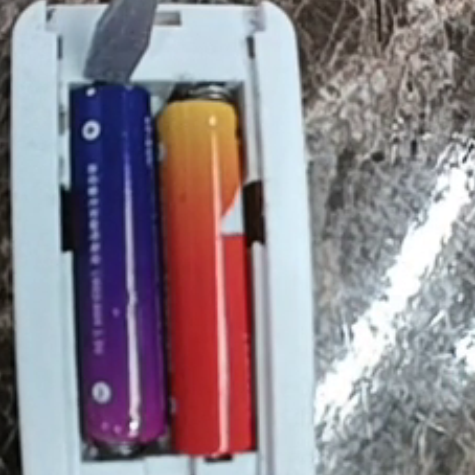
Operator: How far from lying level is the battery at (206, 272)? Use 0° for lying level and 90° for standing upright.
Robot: 0 degrees
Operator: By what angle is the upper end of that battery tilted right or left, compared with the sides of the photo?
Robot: 4 degrees left
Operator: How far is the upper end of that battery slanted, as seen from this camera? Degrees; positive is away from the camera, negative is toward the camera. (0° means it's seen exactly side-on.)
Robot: 4
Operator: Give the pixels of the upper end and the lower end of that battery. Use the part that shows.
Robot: (193, 88) and (217, 455)
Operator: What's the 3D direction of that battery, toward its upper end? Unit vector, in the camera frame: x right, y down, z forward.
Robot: x=-0.07, y=-0.99, z=0.11
